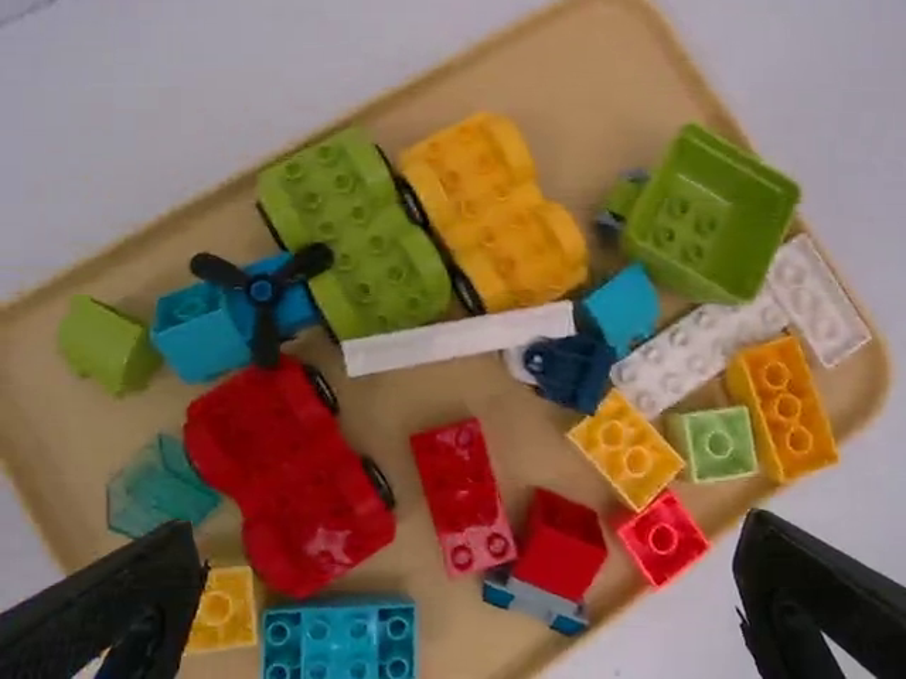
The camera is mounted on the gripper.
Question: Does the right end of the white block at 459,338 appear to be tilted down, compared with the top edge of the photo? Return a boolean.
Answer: False

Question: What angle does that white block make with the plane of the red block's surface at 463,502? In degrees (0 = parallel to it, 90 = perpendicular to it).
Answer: 3 degrees.

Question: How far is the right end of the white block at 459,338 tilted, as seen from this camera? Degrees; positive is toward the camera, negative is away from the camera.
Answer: -7

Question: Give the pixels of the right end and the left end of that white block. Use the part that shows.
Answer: 574,315 and 344,362

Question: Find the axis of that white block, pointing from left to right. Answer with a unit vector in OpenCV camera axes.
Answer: x=0.97, y=-0.20, z=0.10

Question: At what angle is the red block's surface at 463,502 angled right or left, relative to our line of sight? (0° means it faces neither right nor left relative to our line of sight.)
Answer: 3 degrees right.

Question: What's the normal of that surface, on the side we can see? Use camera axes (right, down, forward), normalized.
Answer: x=0.03, y=-0.09, z=-0.99

